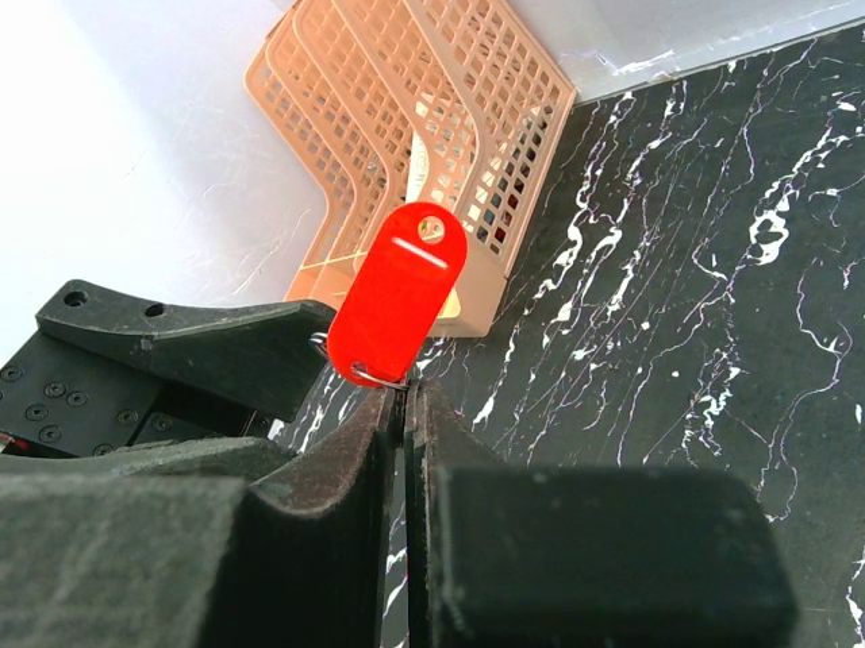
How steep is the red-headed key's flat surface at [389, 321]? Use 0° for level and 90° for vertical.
54°

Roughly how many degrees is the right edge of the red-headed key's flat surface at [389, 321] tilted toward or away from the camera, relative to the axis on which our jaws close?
1° away

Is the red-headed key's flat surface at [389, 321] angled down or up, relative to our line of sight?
up

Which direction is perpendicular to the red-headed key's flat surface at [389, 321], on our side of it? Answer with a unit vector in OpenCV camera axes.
[0.05, -0.23, -0.97]

